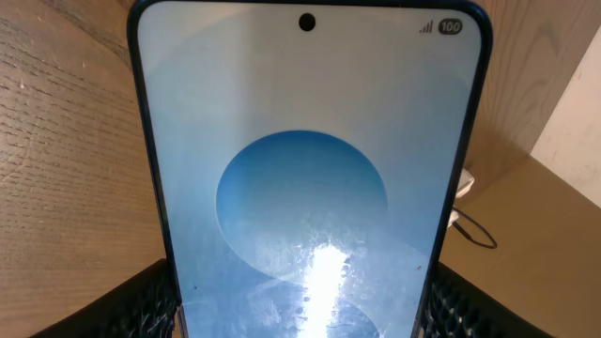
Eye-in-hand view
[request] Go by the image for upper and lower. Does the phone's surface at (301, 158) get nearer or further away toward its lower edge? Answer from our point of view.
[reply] Further away
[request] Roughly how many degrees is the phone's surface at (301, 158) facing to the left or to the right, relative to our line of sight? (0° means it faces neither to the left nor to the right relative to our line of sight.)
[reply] Left by 2°
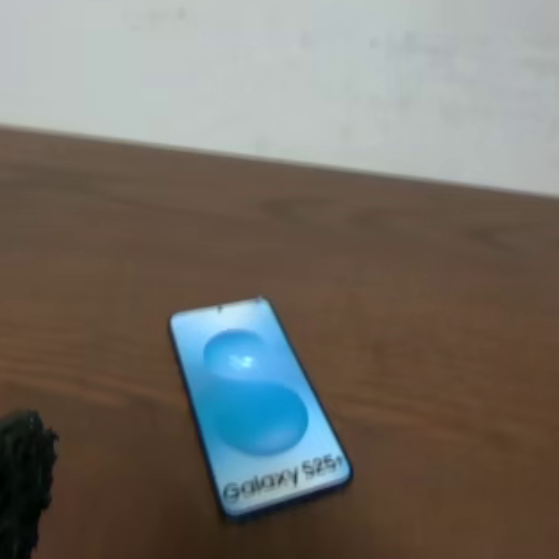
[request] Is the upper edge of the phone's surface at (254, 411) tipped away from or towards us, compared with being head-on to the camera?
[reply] Away
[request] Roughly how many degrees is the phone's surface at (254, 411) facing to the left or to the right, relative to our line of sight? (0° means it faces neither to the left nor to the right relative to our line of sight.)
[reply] Right by 3°
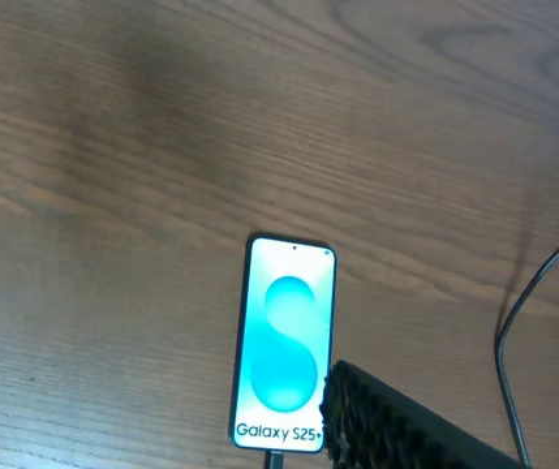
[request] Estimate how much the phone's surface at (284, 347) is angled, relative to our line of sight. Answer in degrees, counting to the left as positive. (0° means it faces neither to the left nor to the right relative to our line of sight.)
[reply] -28
